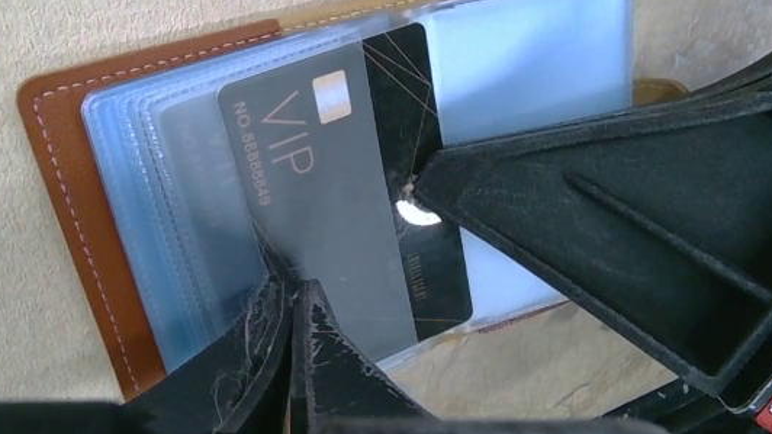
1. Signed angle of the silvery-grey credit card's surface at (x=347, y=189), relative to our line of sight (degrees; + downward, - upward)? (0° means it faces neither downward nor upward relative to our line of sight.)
15
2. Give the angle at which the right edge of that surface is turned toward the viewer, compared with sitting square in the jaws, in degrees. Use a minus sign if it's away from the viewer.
-22
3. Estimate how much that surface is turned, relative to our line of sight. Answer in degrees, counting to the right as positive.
25
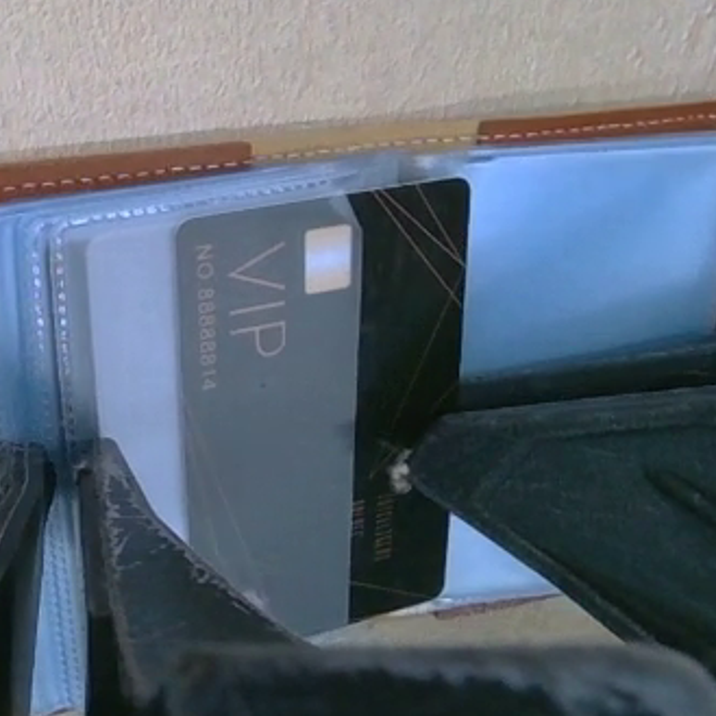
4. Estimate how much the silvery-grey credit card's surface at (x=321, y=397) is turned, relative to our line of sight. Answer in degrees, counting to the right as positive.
32
